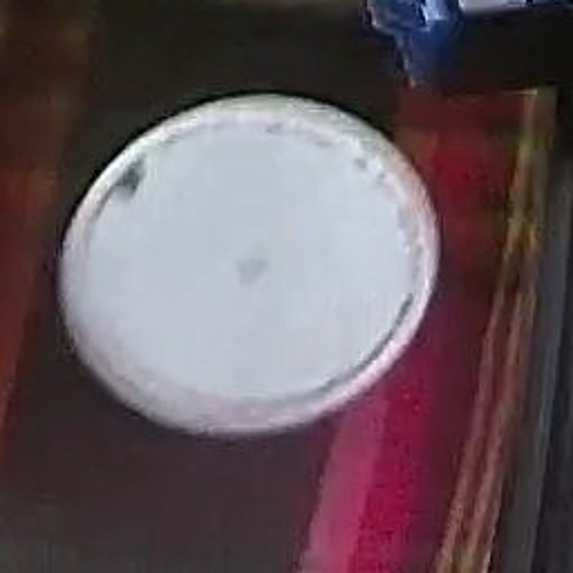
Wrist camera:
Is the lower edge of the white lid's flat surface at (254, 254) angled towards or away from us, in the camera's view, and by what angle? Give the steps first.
Normal (right, down, forward): [0.06, 0.07, -1.00]
Result: 3 degrees away.
